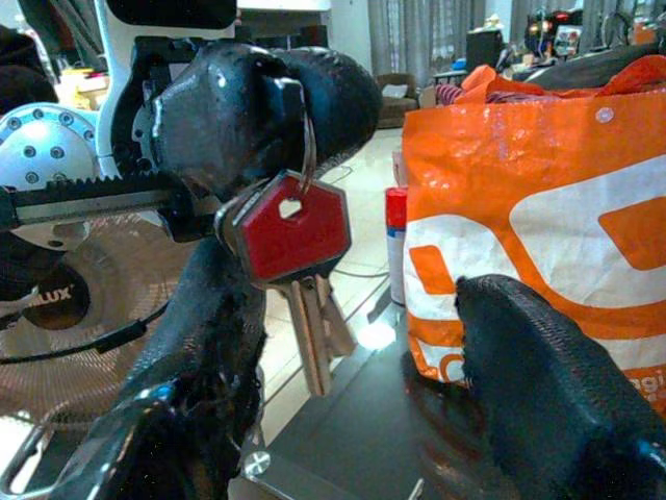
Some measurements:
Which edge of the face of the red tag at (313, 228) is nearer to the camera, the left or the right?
the left edge
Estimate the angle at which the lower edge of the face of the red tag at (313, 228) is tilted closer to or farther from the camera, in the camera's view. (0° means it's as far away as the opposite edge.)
17° farther from the camera
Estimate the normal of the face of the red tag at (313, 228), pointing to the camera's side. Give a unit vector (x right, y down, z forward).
(0.65, 0.27, -0.71)
